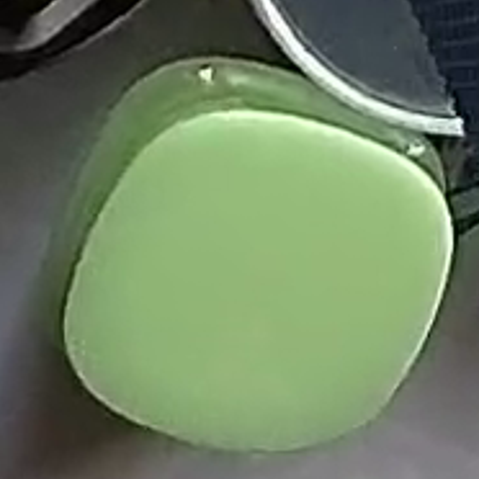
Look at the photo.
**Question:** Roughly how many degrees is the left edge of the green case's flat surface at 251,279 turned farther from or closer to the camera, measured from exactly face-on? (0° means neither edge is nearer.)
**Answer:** Closer to the camera by 5°.

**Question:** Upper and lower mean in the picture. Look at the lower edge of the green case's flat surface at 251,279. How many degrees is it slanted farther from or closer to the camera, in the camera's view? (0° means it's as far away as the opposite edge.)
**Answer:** Farther from the camera by 13°.

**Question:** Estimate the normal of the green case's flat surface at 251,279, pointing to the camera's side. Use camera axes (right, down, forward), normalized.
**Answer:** [0.08, 0.20, -0.98]

